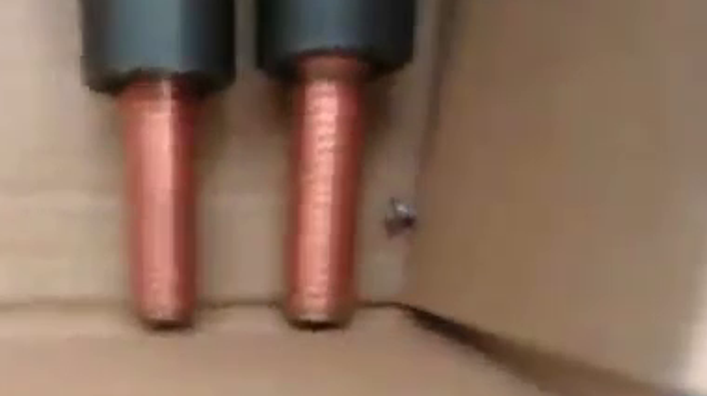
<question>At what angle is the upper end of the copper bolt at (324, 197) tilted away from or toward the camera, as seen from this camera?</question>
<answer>away from the camera by 2°</answer>
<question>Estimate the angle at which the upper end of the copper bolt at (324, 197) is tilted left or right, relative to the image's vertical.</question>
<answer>right by 4°</answer>
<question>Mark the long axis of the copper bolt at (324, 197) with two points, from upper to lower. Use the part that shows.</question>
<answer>(333, 56) and (316, 325)</answer>
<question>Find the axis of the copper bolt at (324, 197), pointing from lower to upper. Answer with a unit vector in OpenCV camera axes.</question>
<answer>x=0.05, y=-1.00, z=0.04</answer>
